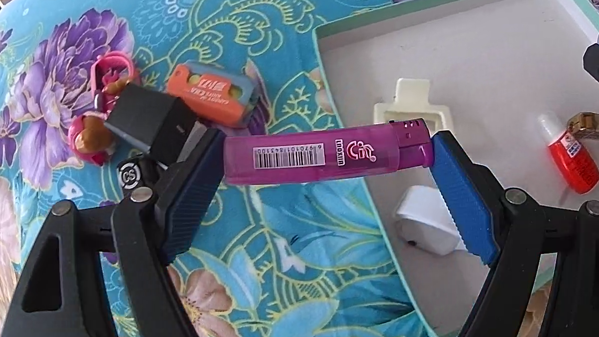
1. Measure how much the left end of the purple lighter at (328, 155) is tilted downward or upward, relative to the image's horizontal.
downward by 6 degrees
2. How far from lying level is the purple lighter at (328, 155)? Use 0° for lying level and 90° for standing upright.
0 degrees
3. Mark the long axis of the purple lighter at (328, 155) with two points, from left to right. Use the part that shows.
(224, 162) and (431, 141)
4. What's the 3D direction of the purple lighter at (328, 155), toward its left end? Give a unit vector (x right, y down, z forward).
(-0.99, 0.09, 0.10)
